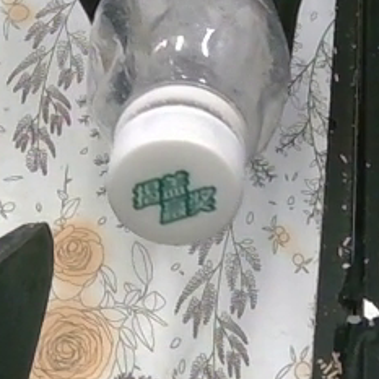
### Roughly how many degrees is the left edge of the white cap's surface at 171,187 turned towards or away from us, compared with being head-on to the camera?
5° away

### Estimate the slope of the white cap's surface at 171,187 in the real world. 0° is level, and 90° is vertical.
61°

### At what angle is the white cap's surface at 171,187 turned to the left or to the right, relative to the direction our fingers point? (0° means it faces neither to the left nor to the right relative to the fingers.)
0°

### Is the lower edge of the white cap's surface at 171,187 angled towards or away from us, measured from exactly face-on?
Away

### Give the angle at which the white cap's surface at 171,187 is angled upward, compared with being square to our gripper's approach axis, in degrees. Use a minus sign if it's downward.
16

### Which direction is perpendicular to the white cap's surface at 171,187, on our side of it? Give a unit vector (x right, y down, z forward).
x=-0.04, y=0.59, z=-0.81

